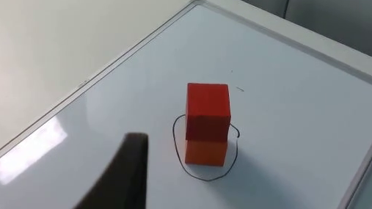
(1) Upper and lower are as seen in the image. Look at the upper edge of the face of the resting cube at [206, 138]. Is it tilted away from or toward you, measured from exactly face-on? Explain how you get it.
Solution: Normal (right, down, forward): x=-0.07, y=0.75, z=-0.66
Result: Toward.
